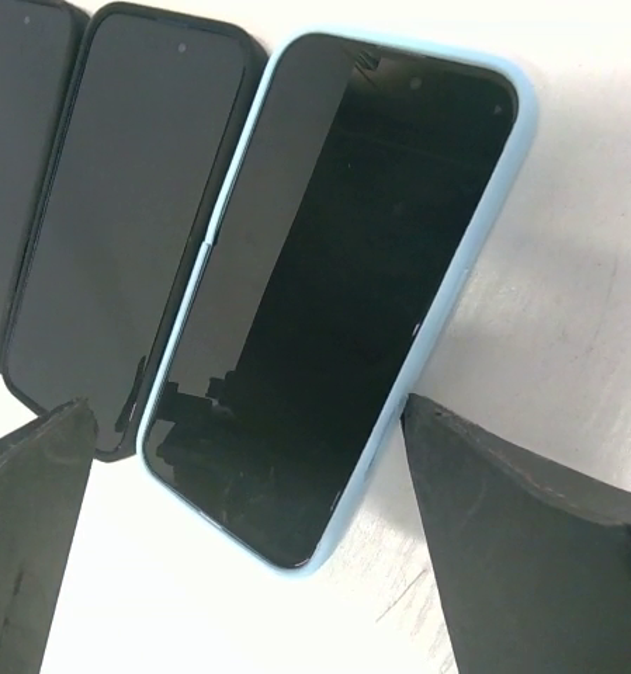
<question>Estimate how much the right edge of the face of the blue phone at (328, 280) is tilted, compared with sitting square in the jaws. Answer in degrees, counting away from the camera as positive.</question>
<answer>-31</answer>
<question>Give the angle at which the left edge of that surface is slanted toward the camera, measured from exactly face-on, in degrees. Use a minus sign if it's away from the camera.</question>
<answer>-24</answer>
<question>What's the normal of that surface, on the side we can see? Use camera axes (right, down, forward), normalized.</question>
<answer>(-0.42, 0.02, -0.91)</answer>
